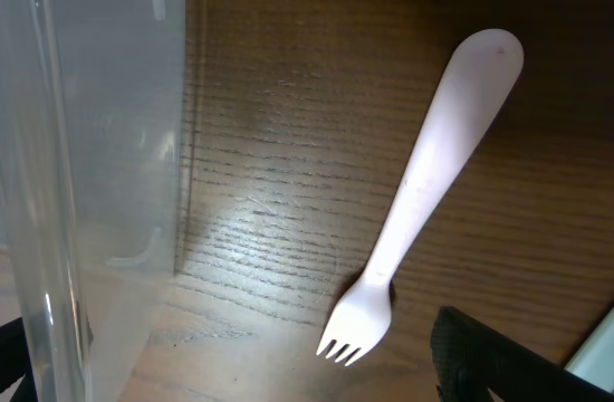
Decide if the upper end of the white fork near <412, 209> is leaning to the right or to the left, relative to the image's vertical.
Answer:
to the right
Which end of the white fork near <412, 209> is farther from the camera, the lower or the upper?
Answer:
the lower end
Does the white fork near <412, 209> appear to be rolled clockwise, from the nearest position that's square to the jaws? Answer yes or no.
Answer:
yes
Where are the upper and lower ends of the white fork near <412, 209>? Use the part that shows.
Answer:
<499, 29> and <335, 366>
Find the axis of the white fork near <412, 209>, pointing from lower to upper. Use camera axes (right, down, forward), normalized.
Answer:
(0.30, -0.88, -0.38)
